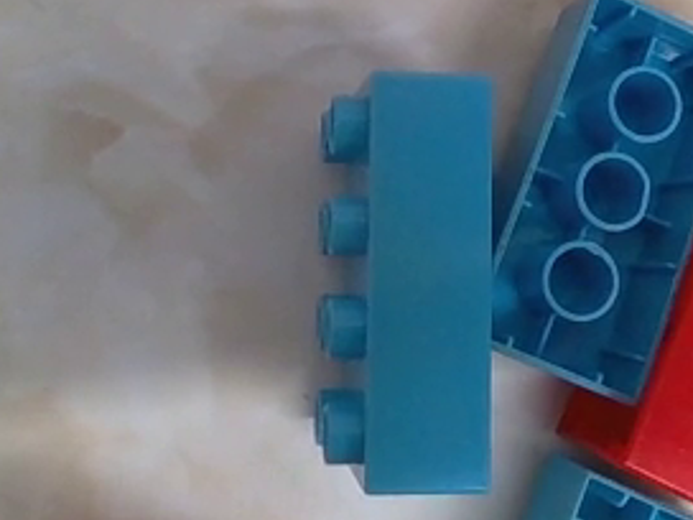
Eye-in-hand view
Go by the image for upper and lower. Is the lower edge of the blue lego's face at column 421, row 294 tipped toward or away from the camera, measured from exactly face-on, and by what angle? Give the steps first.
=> Normal (right, down, forward): (0.06, -0.01, -1.00)
Result: Away by 1°
